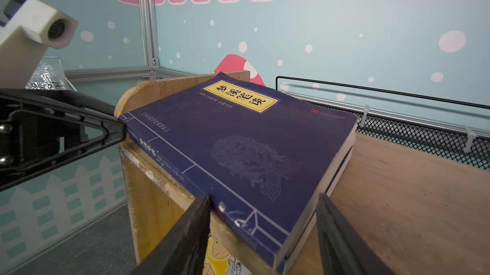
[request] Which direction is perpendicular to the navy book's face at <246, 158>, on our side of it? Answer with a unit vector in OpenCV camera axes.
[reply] x=-0.07, y=-0.80, z=-0.59
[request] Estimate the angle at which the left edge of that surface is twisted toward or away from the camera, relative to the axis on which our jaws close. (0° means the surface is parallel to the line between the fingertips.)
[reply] Away from the camera by 2°.
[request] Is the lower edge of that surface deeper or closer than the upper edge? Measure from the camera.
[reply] Closer.
